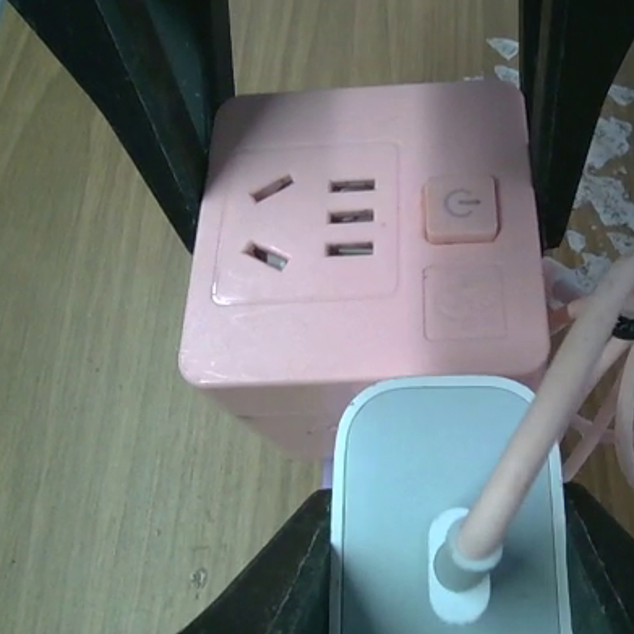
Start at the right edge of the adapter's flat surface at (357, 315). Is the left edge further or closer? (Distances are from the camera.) Further
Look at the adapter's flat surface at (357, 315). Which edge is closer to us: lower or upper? Lower
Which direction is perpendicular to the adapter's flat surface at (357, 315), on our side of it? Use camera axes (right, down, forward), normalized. [-0.22, -0.38, -0.90]
